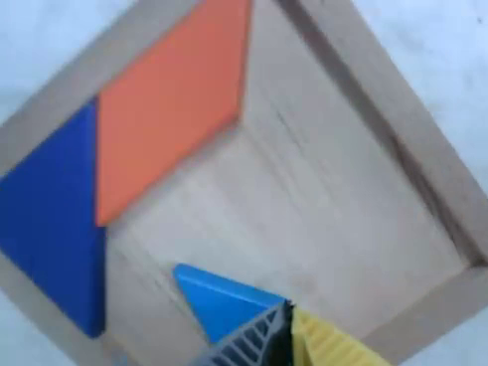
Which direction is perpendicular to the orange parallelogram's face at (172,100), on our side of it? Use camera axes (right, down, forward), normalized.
[-0.15, 0.11, -0.98]

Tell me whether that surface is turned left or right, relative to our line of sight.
left

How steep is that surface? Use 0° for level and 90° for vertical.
0 deg

